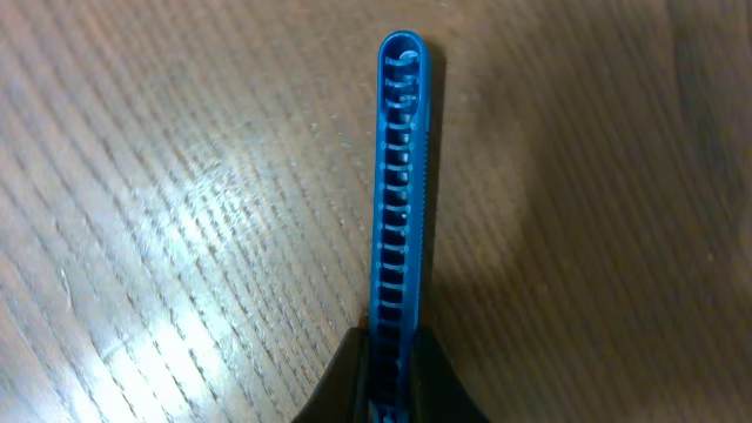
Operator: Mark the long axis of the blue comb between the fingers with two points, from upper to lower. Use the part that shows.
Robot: column 407, row 31 and column 387, row 422
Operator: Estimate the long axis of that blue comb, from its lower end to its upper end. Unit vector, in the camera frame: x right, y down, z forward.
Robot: [0.05, -1.00, -0.05]
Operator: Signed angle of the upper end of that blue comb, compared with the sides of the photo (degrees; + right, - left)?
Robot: 3
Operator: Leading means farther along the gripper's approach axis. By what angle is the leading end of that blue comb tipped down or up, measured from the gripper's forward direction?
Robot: 67° up
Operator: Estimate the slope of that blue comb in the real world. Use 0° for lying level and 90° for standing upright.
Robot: 3°
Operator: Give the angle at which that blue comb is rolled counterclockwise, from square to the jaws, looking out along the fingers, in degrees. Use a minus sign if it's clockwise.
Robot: -2
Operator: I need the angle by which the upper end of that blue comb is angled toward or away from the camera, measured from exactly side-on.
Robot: 6° toward
